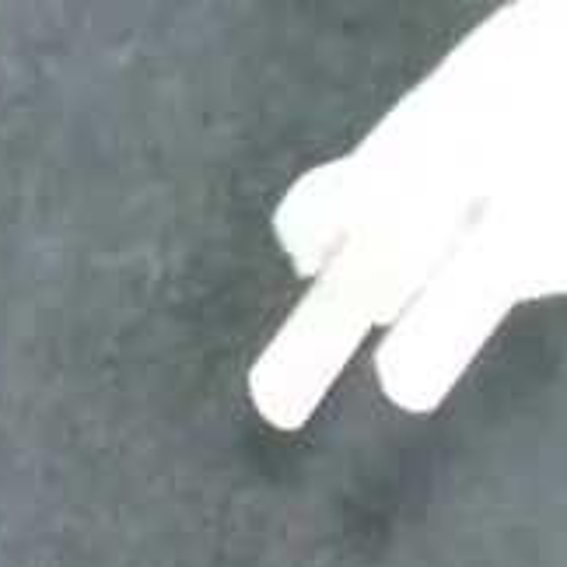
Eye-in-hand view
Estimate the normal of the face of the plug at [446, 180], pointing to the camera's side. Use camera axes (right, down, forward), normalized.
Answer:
(-0.15, -0.69, -0.71)
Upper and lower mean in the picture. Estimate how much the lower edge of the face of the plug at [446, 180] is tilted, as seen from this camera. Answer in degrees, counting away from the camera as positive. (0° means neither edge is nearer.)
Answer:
-46
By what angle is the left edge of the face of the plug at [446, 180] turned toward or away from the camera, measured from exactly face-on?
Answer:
away by 8 degrees
